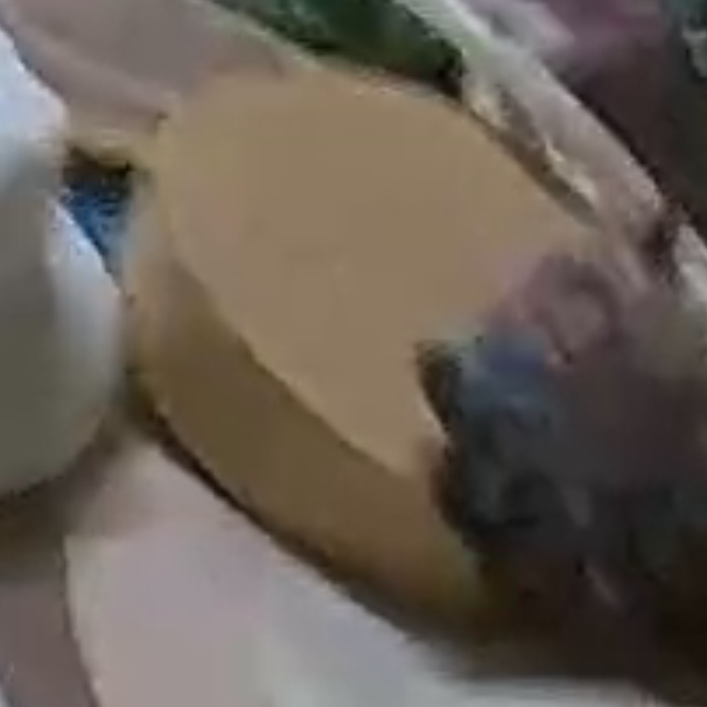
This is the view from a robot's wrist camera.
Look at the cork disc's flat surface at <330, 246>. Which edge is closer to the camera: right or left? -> Left
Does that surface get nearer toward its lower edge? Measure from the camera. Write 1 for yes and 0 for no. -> 1
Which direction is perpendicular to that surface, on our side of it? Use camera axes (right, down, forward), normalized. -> (0.34, -0.68, -0.64)
